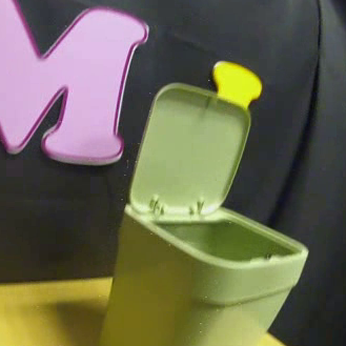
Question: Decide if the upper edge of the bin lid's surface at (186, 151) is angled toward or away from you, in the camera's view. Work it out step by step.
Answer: Normal (right, down, forward): [0.59, 0.30, -0.75]
Result: Toward me.

